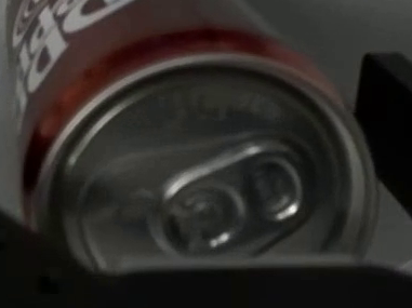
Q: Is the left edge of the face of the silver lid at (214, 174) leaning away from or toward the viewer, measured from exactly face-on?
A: Toward the viewer
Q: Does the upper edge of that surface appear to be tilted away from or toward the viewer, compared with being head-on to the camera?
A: Toward the viewer
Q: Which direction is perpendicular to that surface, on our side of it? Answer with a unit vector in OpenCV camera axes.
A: (0.26, 0.45, -0.85)
